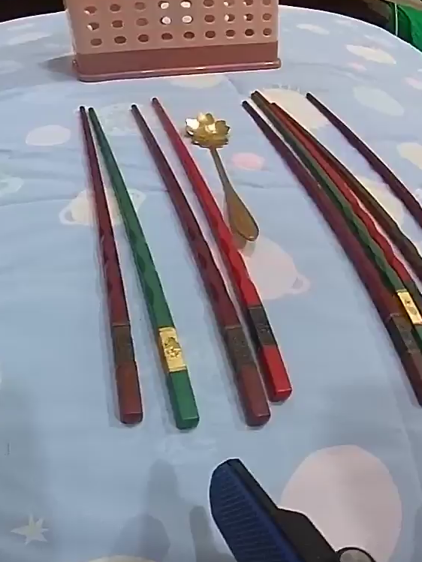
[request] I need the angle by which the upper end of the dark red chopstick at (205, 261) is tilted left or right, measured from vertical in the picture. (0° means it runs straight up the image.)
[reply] 22° left.
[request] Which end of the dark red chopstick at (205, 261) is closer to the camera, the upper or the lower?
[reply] Lower.
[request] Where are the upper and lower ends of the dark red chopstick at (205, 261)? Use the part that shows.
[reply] (132, 105) and (261, 424)
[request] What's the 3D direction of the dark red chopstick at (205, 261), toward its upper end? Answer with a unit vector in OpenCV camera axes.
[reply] (-0.27, -0.70, 0.66)
